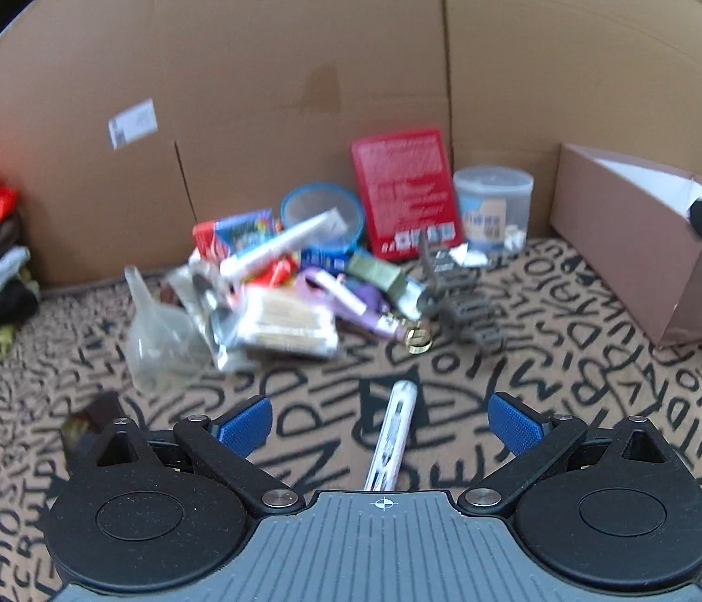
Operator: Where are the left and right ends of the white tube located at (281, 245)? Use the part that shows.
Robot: (222, 278) and (342, 215)
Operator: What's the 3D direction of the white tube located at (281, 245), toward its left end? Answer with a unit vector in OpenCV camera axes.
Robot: x=-0.90, y=0.40, z=0.15
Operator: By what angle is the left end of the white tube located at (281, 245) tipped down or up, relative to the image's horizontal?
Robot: 27° down.
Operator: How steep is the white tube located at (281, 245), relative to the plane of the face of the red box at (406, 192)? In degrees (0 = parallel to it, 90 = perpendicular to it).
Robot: 2°.
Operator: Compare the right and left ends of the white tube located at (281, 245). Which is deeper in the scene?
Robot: Left.
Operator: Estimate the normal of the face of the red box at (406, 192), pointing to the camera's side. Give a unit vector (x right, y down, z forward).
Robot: x=-0.01, y=0.28, z=-0.96
